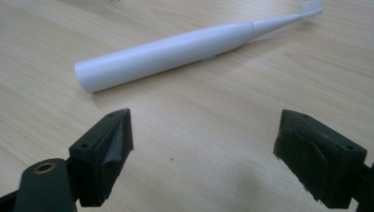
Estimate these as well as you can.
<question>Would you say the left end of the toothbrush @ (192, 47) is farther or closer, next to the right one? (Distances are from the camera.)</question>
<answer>closer</answer>
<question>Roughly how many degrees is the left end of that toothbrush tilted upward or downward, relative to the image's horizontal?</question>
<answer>16 deg downward</answer>
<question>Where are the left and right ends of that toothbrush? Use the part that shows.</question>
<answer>(78, 79) and (322, 10)</answer>
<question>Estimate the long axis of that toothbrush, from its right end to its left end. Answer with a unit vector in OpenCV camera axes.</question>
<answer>[-0.94, 0.31, -0.16]</answer>
